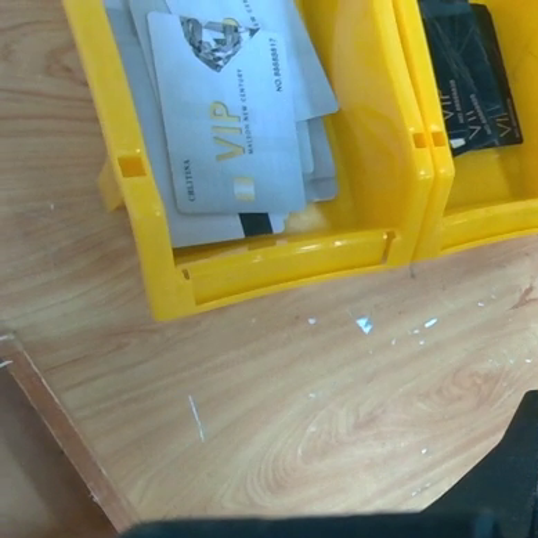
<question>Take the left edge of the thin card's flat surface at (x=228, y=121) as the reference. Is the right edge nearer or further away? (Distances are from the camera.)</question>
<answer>Further away.</answer>
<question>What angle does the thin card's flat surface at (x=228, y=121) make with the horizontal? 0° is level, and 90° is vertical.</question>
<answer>3 deg.</answer>
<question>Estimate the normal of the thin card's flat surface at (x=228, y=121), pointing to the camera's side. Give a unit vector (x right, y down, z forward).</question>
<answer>(0.20, -0.06, -0.98)</answer>
